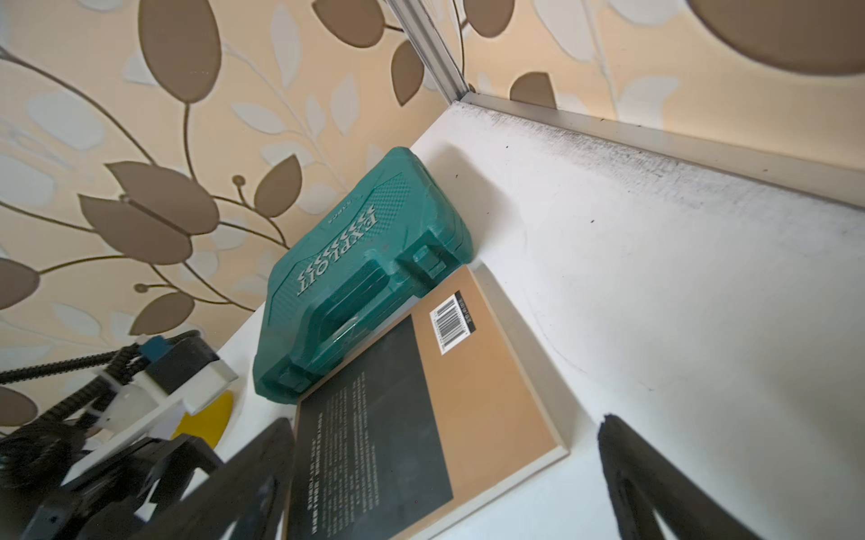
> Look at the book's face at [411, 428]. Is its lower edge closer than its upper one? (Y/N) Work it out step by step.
Normal (right, down, forward): x=-0.59, y=-0.54, z=-0.60
Result: Y
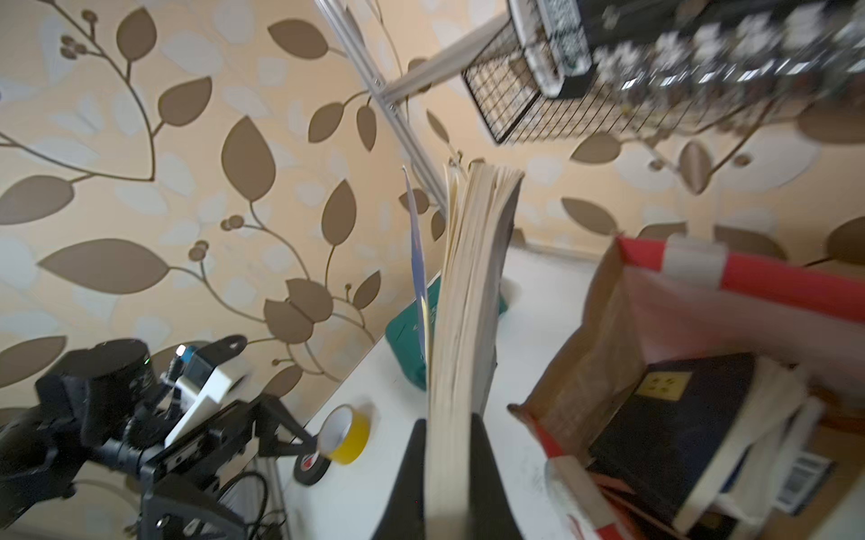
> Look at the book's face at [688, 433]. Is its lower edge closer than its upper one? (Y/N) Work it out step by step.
Normal (right, down, forward): x=-0.75, y=-0.66, z=0.00
Result: Y
